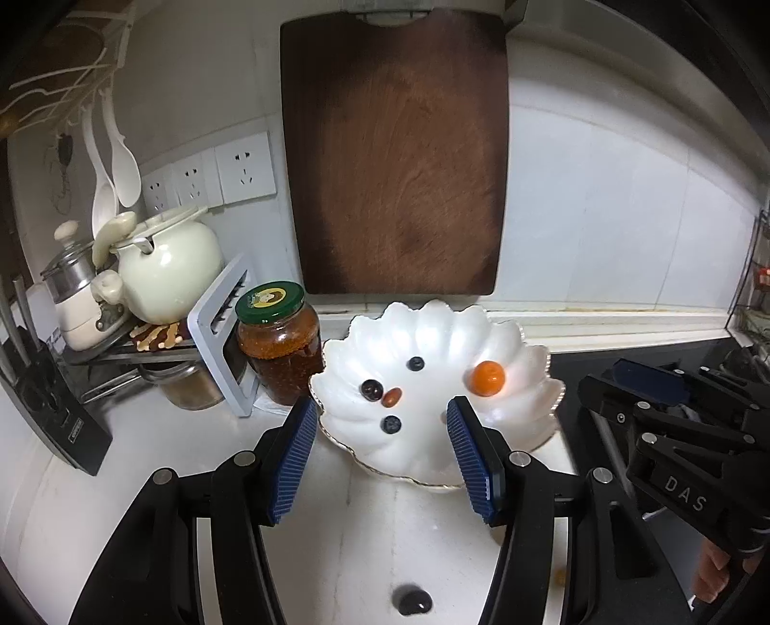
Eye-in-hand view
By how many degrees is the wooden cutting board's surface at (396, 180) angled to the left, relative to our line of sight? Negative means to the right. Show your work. Normal (right, down, forward): (-0.06, 0.54, -0.84)
Result: 1
